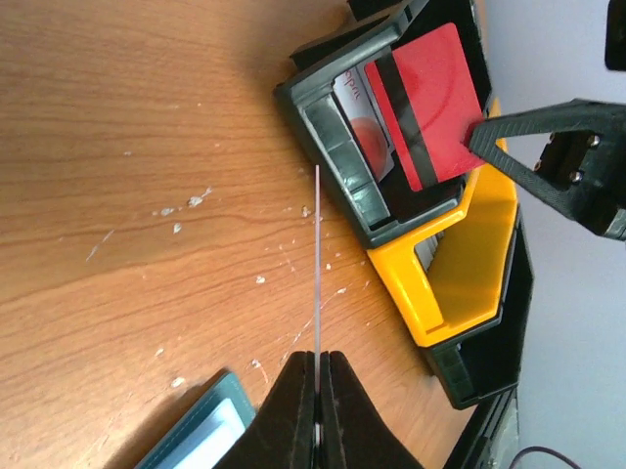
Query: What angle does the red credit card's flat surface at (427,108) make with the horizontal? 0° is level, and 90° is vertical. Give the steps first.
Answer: Normal (right, down, forward): (-0.07, 0.37, -0.93)
Up: (0.78, -0.01, -0.63)
Result: 58 deg.
